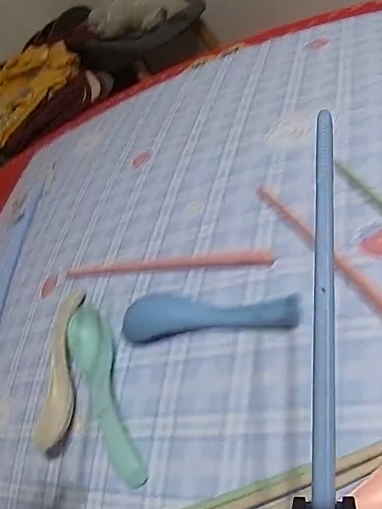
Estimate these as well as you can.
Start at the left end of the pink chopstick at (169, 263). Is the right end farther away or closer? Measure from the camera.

closer

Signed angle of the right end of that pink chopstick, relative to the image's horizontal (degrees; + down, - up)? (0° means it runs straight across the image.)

-5

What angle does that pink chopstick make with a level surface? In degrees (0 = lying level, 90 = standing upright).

1°

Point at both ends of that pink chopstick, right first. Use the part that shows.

(274, 258) and (65, 274)

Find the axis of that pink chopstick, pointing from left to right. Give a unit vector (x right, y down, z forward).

x=0.74, y=-0.05, z=-0.67

